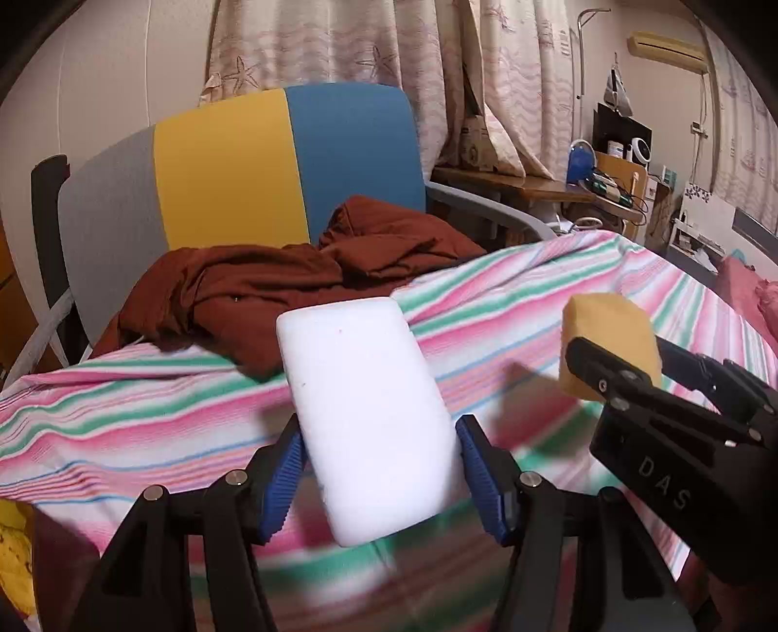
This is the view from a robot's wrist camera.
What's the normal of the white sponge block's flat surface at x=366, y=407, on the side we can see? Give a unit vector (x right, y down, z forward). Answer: [0.18, -0.59, -0.79]
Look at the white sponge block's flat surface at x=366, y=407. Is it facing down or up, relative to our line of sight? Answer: up
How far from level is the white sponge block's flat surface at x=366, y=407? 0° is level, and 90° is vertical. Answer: 23°
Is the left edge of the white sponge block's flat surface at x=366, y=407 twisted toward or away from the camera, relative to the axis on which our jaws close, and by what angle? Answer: 8° toward the camera
